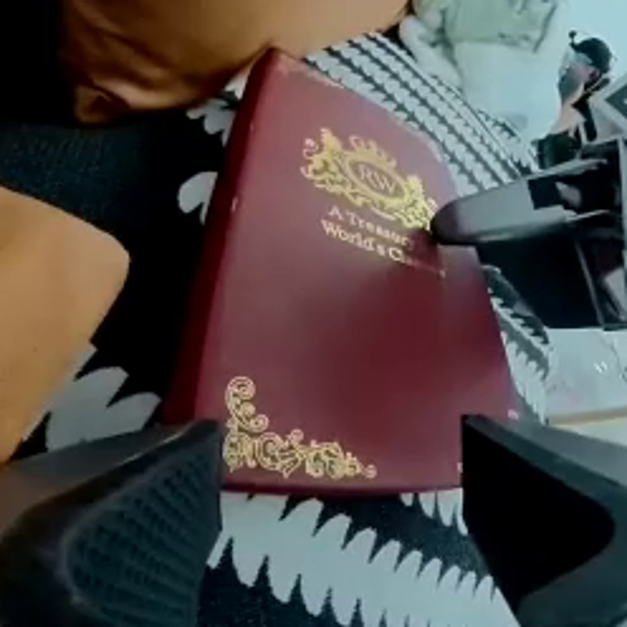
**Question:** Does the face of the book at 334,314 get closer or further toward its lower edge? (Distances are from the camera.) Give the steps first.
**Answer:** Normal (right, down, forward): (0.50, -0.34, -0.80)
Result: closer

